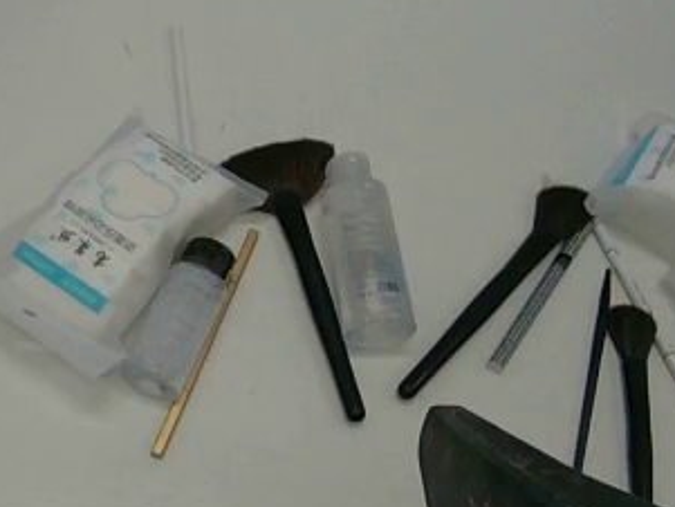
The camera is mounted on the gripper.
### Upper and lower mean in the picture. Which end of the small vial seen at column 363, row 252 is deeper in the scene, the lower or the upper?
upper

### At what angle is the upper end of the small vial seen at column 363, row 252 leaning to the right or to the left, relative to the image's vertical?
left by 11 degrees

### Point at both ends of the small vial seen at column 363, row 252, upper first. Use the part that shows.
column 343, row 153 and column 383, row 349

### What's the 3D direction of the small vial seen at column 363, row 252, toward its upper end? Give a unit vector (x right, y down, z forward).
[-0.16, -0.84, 0.52]

